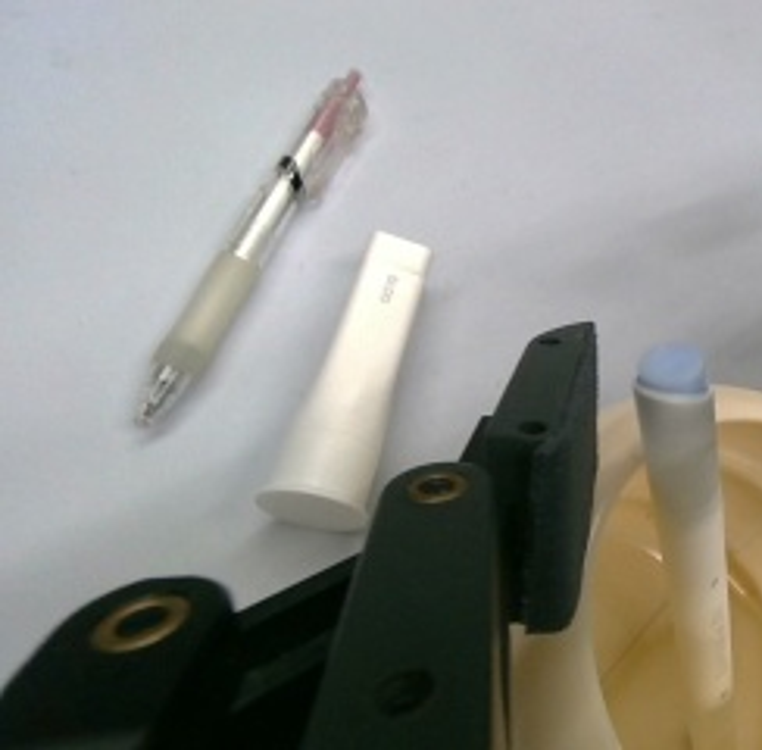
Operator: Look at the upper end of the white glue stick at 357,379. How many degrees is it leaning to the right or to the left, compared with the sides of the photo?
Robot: To the right by 18°
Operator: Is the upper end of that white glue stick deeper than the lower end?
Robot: Yep
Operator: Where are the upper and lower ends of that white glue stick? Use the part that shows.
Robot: 402,238 and 310,526
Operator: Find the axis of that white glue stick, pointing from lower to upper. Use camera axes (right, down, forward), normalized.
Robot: [0.24, -0.84, 0.48]
